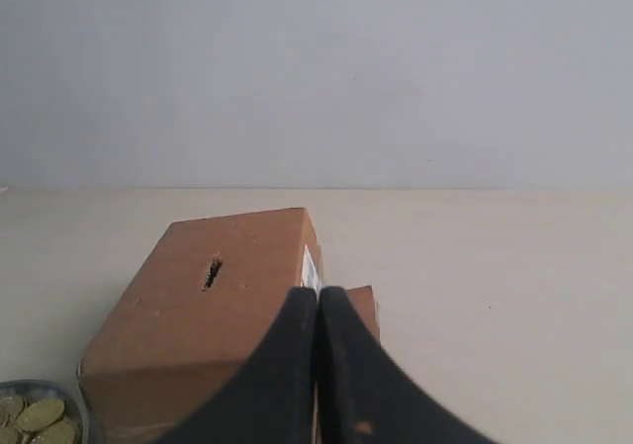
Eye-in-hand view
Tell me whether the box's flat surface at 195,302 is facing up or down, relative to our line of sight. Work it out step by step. Normal (right, down, forward): [-0.11, -0.89, -0.44]
Result: Up
